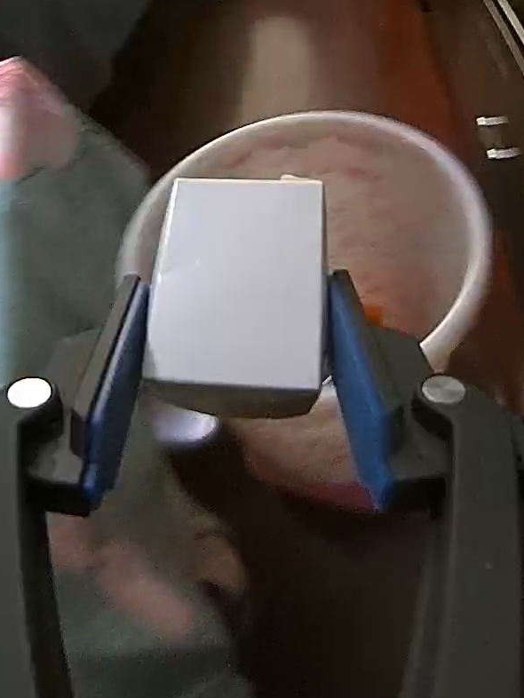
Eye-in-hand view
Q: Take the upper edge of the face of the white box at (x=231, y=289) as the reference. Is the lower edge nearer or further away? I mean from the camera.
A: nearer
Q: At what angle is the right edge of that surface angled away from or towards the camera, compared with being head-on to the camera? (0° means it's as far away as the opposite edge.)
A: 3° towards the camera
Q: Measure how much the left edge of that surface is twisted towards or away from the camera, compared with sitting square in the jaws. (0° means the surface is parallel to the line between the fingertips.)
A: 2° away from the camera
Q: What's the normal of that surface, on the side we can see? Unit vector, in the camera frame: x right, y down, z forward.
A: (0.00, -0.31, -0.95)
